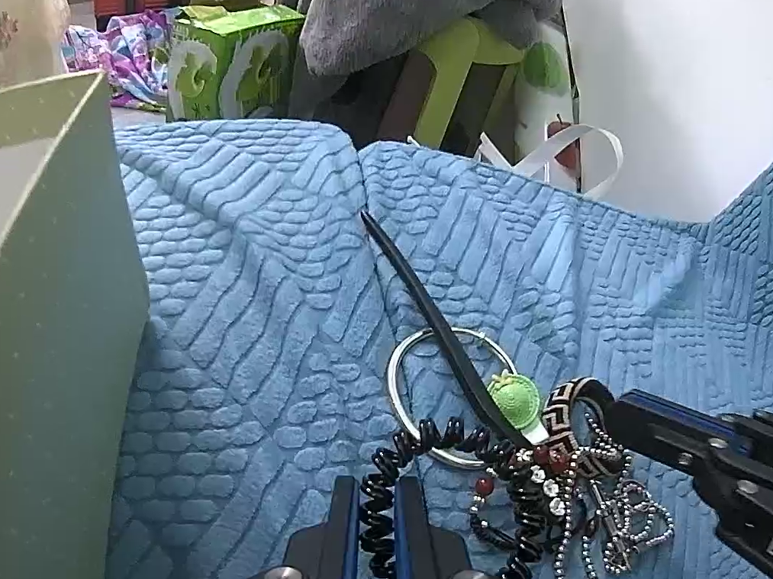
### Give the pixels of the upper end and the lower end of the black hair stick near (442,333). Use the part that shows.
(366,212) and (514,457)

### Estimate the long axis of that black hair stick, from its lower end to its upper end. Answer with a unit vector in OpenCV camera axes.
[-0.43, -0.73, 0.53]

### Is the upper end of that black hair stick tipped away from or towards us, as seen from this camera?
away

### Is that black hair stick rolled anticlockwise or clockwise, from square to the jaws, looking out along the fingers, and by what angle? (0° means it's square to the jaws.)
anticlockwise by 31 deg

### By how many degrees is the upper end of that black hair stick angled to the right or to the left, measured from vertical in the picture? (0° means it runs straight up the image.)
left by 31 deg

